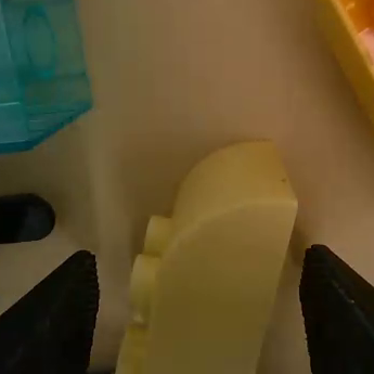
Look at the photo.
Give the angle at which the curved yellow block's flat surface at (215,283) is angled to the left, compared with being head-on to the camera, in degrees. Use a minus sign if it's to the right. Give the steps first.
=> Normal (right, down, forward): [-0.07, 0.43, -0.90]
Result: 1
